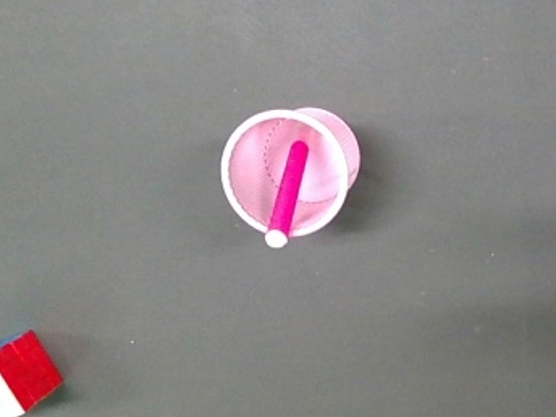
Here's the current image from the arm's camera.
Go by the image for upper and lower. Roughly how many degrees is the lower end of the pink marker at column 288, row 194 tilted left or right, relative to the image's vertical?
14° left
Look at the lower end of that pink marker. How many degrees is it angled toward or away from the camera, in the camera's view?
48° toward
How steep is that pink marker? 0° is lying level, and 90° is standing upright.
60°
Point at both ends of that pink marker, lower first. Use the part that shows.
column 274, row 247 and column 301, row 141
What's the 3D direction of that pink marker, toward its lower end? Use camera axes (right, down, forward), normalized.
x=-0.18, y=0.67, z=-0.72
